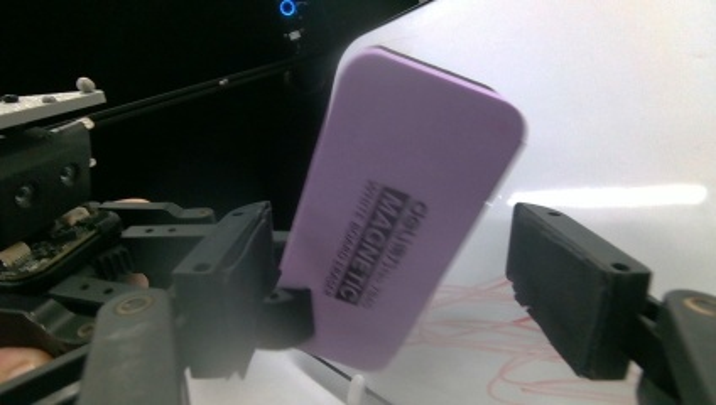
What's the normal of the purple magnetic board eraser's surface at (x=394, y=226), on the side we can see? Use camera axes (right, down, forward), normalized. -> x=-0.17, y=0.32, z=-0.93
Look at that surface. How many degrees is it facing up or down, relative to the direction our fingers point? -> down by 1°
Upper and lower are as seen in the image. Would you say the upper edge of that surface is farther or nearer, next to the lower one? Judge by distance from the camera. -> nearer
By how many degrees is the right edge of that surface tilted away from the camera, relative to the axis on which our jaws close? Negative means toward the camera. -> -10
